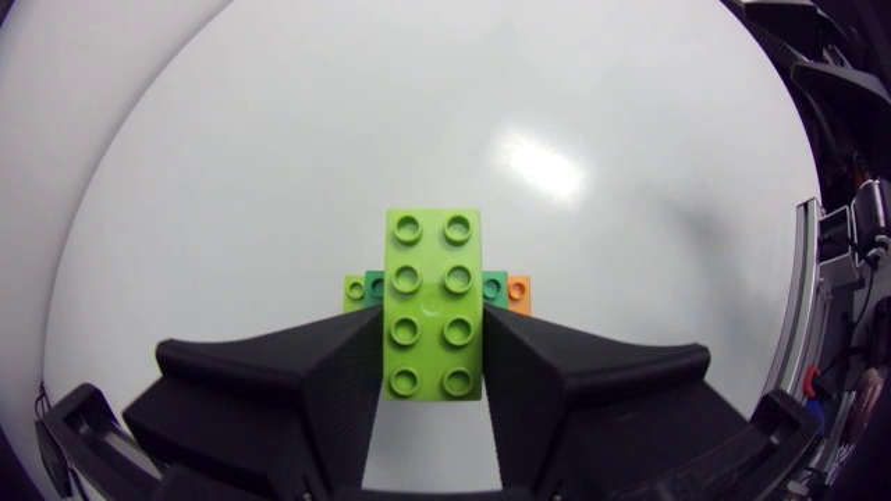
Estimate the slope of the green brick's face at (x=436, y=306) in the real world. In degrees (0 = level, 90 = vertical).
5°
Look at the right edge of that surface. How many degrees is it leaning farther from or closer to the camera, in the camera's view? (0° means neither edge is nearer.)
0°
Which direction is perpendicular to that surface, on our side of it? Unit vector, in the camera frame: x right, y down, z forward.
[0.03, -0.14, -0.99]
